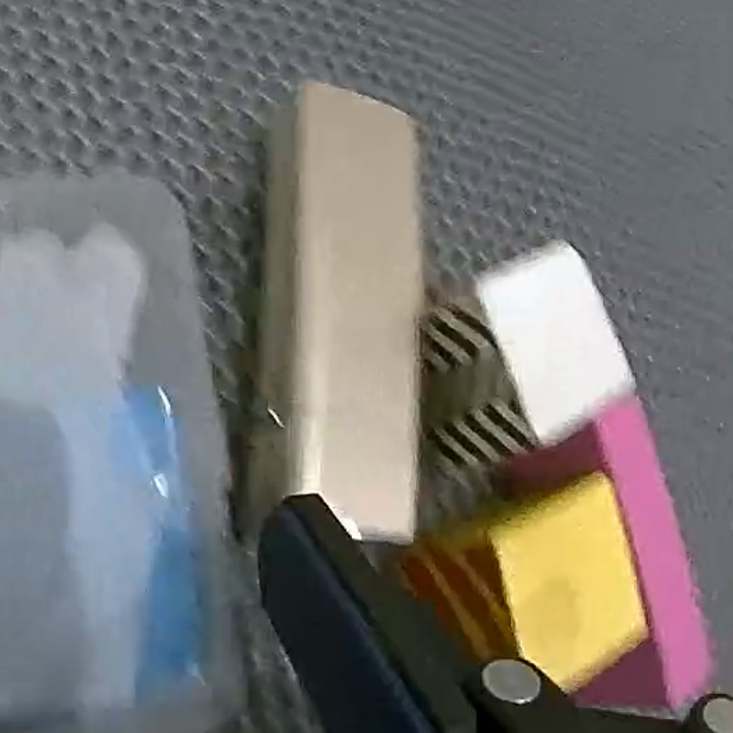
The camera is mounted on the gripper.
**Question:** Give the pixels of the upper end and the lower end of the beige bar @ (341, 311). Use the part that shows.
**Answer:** (337, 80) and (327, 542)

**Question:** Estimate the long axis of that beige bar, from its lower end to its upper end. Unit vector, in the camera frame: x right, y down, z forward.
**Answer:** [0.02, -0.95, 0.30]

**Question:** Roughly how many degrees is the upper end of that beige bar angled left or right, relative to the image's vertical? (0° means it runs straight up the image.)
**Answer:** 1° right.

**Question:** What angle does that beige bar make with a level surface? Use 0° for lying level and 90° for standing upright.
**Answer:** 0°.

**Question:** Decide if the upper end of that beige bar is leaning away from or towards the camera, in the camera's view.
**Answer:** Away.

